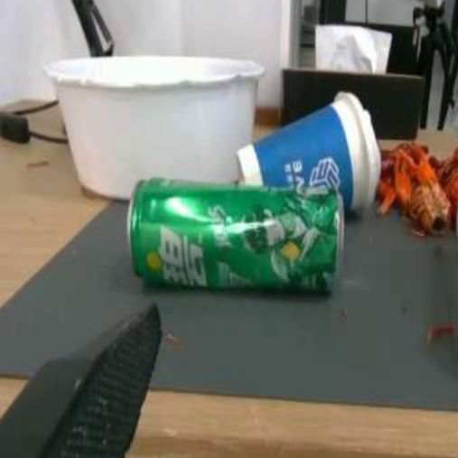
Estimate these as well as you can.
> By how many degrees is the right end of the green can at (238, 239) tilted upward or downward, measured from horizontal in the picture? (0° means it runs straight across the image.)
Down by 5 deg.
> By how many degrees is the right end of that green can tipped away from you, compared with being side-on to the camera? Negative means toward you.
-8
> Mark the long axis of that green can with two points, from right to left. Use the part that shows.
(342, 249) and (127, 229)
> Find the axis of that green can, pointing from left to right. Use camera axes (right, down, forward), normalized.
x=0.99, y=0.07, z=-0.16
